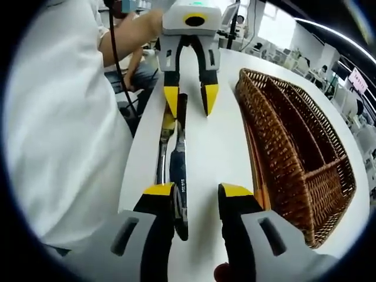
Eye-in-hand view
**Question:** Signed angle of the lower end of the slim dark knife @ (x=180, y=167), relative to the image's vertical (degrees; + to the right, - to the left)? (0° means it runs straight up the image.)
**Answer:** 1

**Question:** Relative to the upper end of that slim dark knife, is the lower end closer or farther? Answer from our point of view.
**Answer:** Closer

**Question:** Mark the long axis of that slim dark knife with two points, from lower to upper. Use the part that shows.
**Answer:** (x=183, y=240) and (x=181, y=93)

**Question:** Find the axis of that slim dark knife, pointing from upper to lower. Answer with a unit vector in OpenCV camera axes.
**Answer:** [0.03, 0.82, -0.57]

